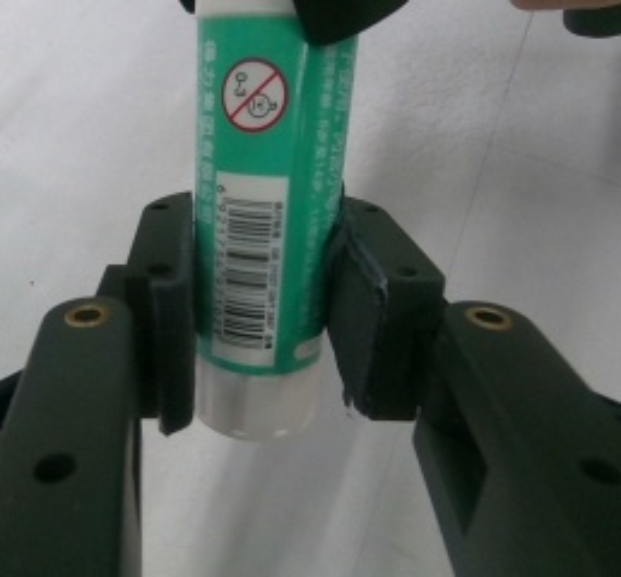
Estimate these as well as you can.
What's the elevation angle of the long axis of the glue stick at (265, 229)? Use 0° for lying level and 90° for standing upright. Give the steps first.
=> Ends: upper (277, 0); lower (254, 439)
Axis, lower to upper (right, down, forward): (0.08, -0.96, -0.28)
Up: (0.13, -0.50, -0.86)
Result: 47 degrees
